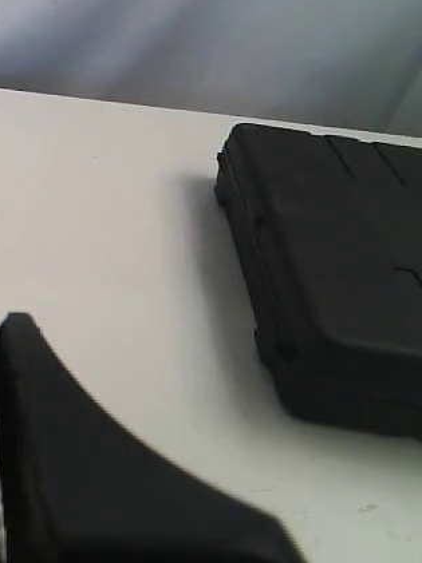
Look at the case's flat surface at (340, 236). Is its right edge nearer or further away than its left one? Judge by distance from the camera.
Further away
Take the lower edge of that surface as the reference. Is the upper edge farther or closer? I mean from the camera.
Farther
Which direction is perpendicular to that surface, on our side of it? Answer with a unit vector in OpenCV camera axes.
[0.29, -0.76, -0.58]
